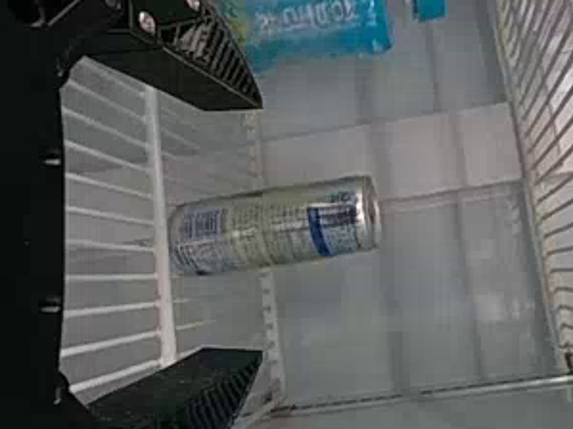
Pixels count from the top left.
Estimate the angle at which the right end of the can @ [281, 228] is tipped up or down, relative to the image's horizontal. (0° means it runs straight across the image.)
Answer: 10° up
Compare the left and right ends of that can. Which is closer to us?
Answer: the right end
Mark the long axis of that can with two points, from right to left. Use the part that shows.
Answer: [379, 210] and [170, 248]
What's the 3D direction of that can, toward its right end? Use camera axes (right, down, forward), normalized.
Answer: x=0.94, y=-0.18, z=-0.31
